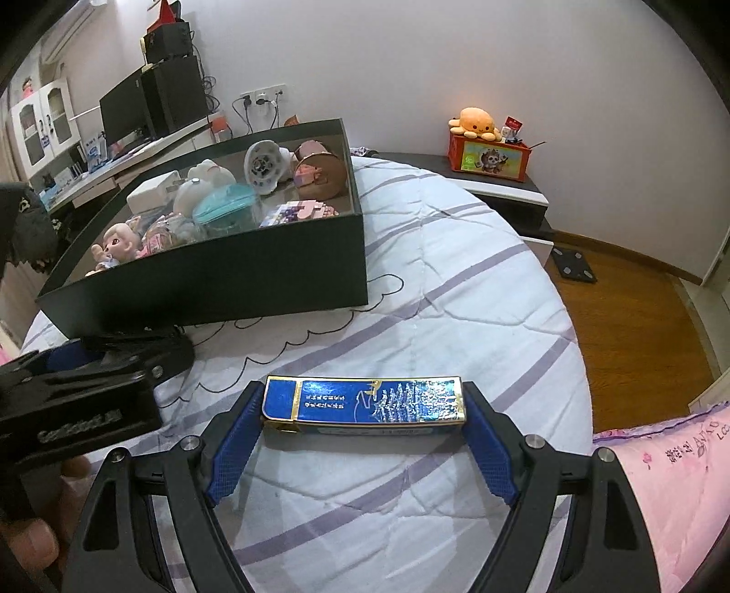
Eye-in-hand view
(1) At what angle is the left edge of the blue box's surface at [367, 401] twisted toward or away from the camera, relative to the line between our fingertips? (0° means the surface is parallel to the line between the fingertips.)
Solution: away from the camera by 3°
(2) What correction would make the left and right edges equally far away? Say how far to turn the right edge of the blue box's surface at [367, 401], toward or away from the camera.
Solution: turn it away from the camera by 1°
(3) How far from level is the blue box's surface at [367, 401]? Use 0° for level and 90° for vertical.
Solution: 2°
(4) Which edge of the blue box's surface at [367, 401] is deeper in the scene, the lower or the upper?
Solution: the upper edge
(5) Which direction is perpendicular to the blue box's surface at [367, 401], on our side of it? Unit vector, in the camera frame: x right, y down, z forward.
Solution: x=-0.03, y=-0.68, z=-0.73
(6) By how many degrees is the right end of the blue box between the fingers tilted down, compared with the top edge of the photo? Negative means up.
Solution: 1
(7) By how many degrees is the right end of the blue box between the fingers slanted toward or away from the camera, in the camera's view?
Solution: toward the camera by 2°
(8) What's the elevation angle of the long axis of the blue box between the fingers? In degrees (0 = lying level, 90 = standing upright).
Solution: 2°
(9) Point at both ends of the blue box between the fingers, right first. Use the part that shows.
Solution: [465, 404] and [262, 402]
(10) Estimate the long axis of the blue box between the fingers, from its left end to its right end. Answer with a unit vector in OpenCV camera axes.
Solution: x=1.00, y=0.00, z=-0.03
